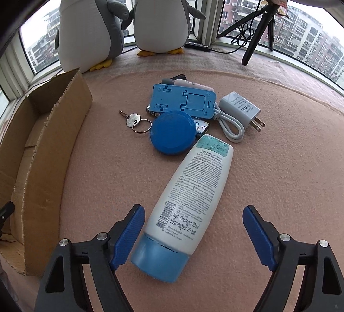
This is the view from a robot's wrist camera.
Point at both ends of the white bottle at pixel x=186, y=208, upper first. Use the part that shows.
x=220, y=140 and x=149, y=275
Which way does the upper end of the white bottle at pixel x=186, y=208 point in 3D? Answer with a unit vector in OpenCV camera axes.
x=0.50, y=-0.75, z=0.43
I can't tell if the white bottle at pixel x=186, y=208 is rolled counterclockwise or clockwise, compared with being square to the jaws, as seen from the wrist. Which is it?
CW
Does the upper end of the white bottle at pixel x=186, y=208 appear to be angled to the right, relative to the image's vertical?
Yes
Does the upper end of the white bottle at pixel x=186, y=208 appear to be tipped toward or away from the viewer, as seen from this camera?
Away
